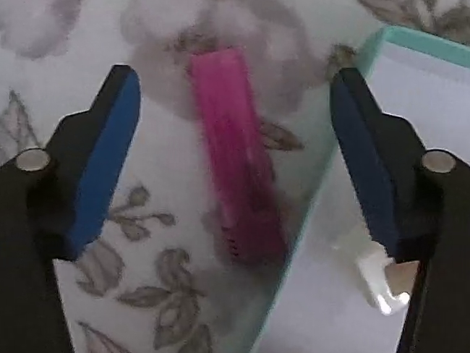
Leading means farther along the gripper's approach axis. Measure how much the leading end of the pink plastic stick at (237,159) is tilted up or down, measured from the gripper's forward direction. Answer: Up by 50°.
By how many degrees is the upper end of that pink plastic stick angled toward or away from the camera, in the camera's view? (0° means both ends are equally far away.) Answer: Toward by 1°.
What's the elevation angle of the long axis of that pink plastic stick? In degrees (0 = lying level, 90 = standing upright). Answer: 1°.
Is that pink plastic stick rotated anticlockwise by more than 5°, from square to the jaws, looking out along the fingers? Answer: Yep.
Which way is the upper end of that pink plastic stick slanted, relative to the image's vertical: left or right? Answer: Left.
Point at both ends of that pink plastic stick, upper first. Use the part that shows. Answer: (215,50) and (260,266)
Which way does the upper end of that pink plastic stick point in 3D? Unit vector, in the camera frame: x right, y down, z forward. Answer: [-0.20, -0.98, -0.05]
